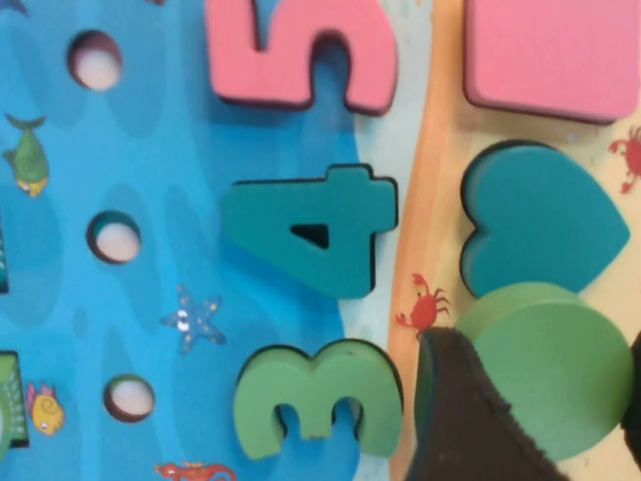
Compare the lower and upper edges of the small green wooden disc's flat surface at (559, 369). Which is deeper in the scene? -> the lower edge
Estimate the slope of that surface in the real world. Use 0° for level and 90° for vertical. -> 8 degrees
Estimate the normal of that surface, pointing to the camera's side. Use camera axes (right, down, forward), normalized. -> [0.04, 0.27, -0.96]
